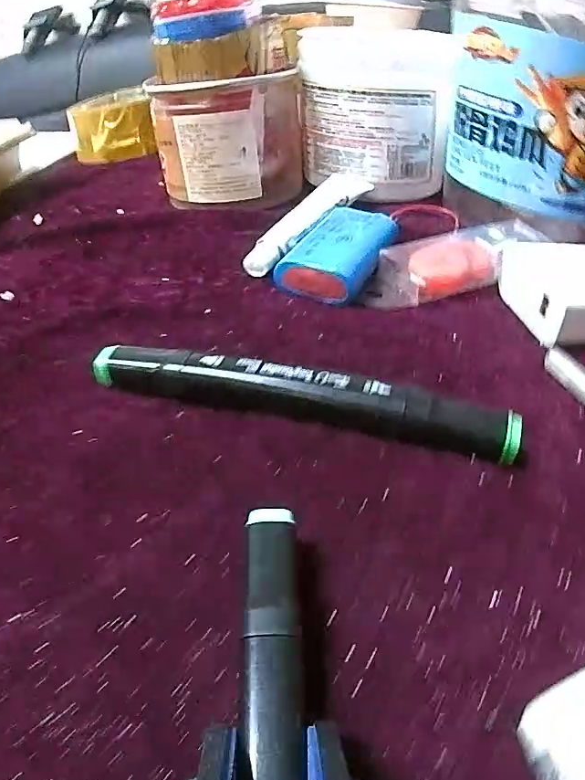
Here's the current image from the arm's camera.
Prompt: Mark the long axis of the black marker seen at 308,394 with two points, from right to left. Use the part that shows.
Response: 521,444 and 92,365

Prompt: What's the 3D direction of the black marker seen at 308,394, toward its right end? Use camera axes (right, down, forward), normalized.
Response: (0.96, 0.17, -0.24)

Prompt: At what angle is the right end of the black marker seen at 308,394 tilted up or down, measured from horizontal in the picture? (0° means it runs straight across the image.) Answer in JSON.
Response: {"direction": "down", "degrees": 10}

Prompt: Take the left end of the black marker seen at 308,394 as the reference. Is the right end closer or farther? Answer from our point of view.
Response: closer

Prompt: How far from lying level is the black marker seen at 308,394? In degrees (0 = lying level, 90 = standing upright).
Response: 0°

